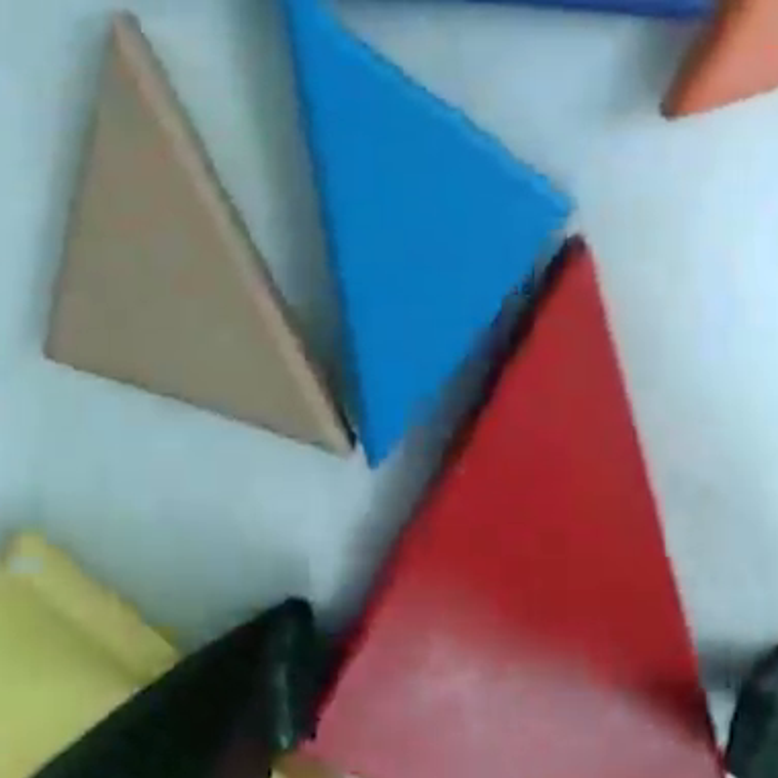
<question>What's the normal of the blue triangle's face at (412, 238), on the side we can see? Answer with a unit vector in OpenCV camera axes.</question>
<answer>x=-0.08, y=0.36, z=-0.93</answer>
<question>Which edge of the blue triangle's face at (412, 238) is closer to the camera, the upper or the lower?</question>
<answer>Upper.</answer>
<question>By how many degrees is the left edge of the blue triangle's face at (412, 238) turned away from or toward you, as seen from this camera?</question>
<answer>3° away.</answer>
